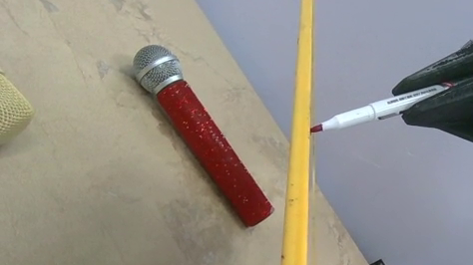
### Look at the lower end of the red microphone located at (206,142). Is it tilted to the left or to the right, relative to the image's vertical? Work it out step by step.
Ends: lower (262,220); upper (139,49)
Result: to the right

